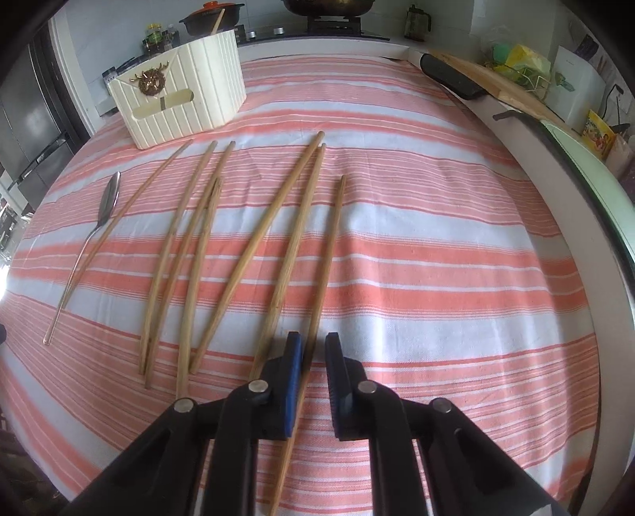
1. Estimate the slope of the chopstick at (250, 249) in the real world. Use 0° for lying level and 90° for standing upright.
0°
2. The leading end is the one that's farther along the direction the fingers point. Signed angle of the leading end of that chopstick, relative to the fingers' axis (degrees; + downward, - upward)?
-48
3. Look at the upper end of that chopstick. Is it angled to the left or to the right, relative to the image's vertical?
to the right
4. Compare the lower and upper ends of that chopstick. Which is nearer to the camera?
the lower end
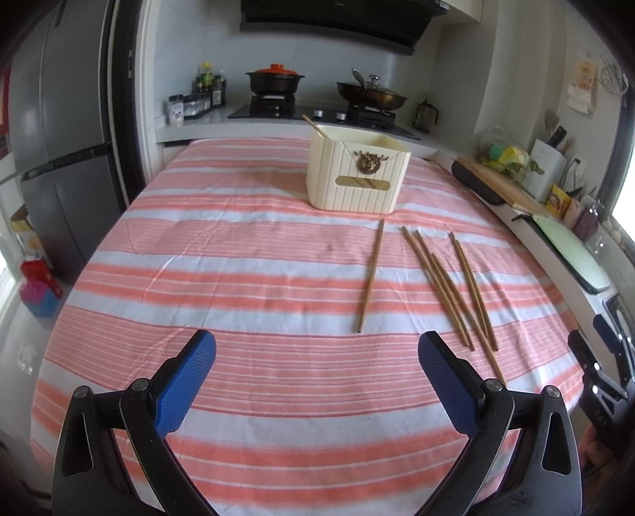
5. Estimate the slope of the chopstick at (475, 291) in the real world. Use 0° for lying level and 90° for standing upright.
0°
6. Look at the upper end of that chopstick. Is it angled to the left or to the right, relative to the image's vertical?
to the left
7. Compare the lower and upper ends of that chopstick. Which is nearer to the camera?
the lower end
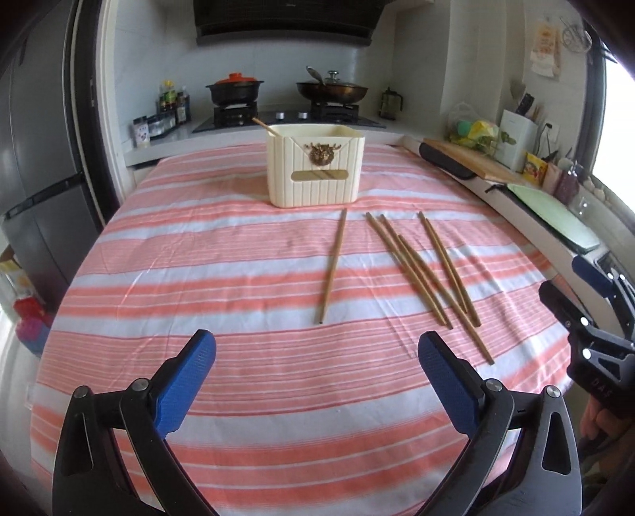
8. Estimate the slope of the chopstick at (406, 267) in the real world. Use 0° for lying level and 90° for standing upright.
0°
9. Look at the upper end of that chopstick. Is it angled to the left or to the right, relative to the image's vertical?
to the left
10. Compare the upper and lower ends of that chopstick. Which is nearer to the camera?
the lower end
